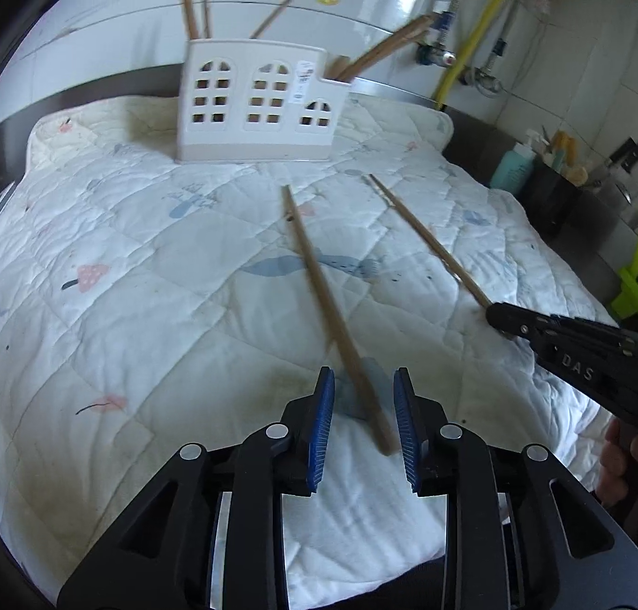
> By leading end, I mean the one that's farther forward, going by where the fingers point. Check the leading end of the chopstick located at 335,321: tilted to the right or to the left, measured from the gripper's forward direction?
Left
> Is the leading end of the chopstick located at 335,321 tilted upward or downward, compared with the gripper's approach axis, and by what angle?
37° up
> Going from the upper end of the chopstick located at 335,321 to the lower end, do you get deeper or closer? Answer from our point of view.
Closer
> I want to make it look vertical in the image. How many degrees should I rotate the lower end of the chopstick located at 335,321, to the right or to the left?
Turn it 22° left
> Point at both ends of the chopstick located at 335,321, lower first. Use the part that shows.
392,454 and 283,186
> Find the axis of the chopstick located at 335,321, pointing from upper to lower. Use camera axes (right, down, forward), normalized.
x=0.28, y=0.75, z=-0.60
